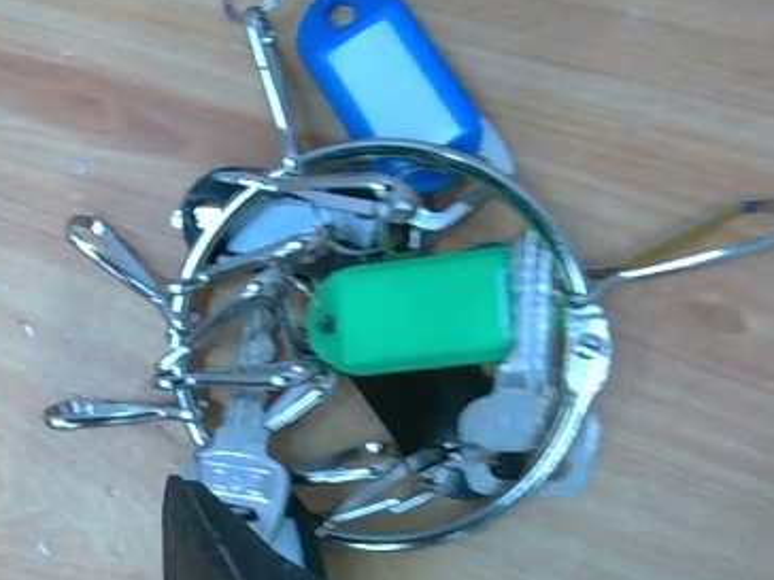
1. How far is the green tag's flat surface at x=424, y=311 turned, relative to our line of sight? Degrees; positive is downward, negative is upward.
-4
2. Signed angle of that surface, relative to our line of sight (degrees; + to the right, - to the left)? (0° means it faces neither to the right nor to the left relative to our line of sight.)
8
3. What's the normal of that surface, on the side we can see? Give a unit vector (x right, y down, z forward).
x=0.11, y=-0.09, z=-0.99
